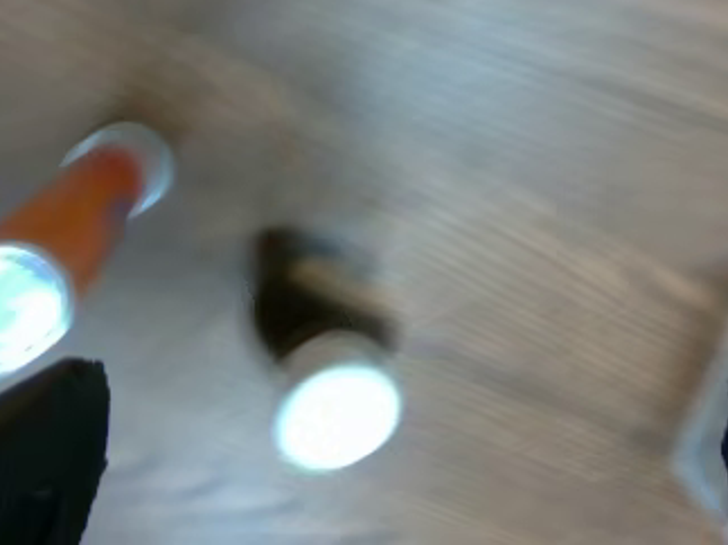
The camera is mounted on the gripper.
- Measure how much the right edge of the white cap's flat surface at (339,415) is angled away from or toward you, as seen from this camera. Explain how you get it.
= Normal (right, down, forward): (0.12, 0.38, -0.92)
Result: Away by 6 degrees.
